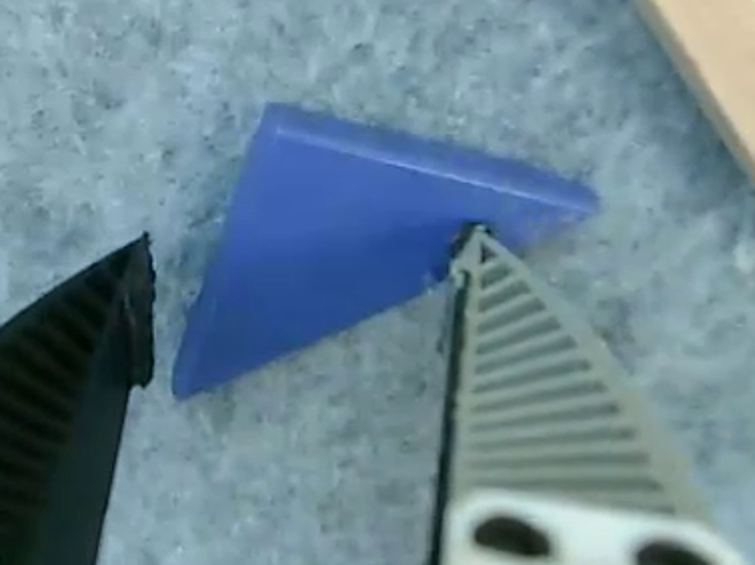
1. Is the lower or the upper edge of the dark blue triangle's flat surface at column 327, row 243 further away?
lower
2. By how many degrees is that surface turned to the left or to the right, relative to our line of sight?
7 deg right
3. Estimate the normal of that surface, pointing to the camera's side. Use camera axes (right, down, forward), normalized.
(0.15, 0.53, -0.83)
